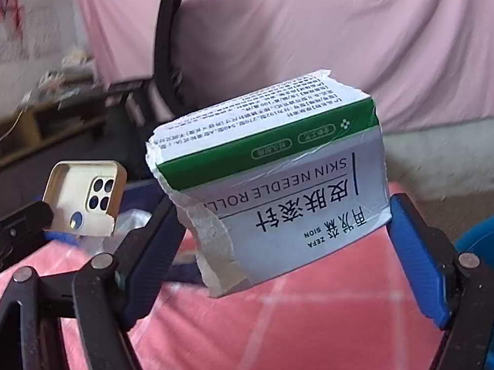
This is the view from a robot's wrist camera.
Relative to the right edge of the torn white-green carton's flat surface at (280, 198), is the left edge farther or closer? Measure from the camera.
closer
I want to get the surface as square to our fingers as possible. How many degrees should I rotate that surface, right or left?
turn it 14 degrees left
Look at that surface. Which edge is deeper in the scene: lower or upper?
the lower edge
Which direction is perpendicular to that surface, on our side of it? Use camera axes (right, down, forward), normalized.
x=0.14, y=0.32, z=-0.94
